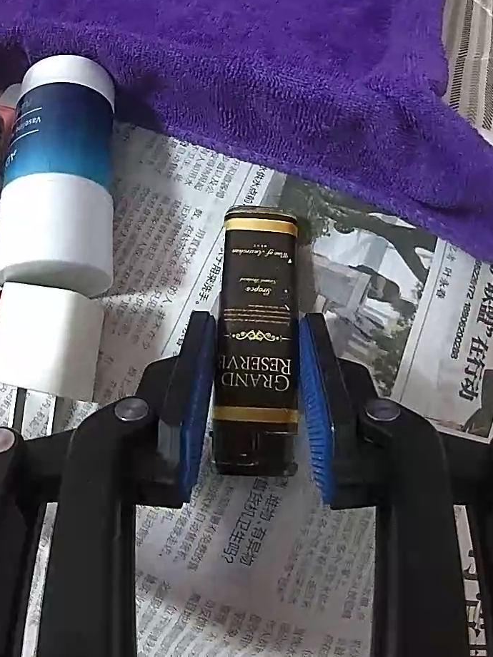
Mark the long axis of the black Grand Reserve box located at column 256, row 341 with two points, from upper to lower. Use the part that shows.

column 259, row 206 and column 253, row 476

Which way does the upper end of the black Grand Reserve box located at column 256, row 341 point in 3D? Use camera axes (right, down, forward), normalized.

x=0.03, y=-0.99, z=0.15

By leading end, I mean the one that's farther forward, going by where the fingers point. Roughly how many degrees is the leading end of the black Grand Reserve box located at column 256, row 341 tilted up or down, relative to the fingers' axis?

51 degrees up.

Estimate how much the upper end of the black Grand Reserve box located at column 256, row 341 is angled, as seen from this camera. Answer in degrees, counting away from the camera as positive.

8

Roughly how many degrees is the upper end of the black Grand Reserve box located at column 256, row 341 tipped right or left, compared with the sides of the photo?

1 degree right.

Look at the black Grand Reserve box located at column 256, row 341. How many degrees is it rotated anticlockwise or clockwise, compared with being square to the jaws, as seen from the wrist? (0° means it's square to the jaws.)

1 degree clockwise.

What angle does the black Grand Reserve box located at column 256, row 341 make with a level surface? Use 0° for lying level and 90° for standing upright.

2 degrees.

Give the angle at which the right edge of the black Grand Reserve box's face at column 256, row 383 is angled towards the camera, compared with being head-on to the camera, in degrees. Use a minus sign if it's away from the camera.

-2

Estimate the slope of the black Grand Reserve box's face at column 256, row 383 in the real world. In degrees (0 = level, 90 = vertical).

3 degrees.

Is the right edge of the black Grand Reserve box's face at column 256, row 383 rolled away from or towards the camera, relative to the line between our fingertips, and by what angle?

2 degrees away.

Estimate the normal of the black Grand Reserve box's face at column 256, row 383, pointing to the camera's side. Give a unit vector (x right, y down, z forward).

x=0.01, y=-0.13, z=-0.99

